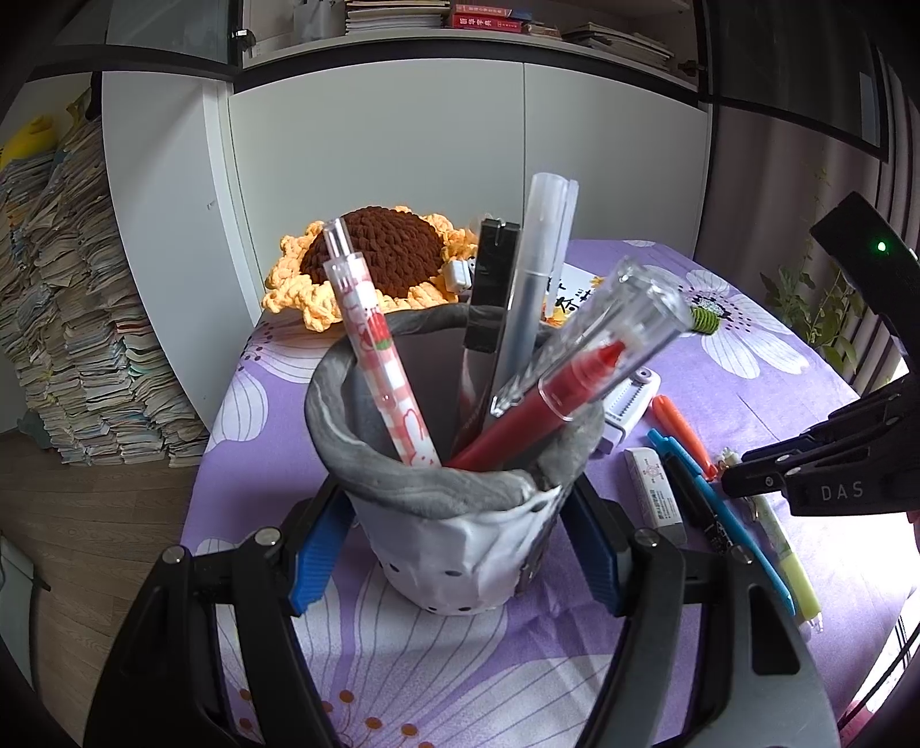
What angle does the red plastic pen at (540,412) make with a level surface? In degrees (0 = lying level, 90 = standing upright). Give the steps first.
Ends: left (455,478); right (623,343)
Axis, right to left (right, down, forward): [-0.50, 0.58, 0.65]
Up: [-0.03, -0.78, -0.63]
Result: 57°.
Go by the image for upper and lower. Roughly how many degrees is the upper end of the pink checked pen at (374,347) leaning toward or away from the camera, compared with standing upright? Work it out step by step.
Ends: upper (331,220); lower (424,472)
Axis, lower to upper (right, down, forward): [-0.32, -0.93, -0.19]
Up: [-0.03, -0.78, -0.63]
Result: Away from the camera by 31°.
